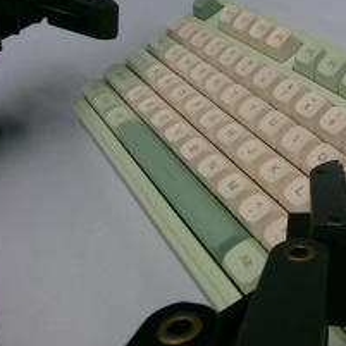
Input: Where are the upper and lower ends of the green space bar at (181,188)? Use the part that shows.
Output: (125,122) and (235,250)
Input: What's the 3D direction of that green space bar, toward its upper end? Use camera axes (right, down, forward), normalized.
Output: (-0.43, -0.51, 0.74)
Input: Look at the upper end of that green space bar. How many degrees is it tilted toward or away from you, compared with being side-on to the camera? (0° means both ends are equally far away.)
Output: 48° away
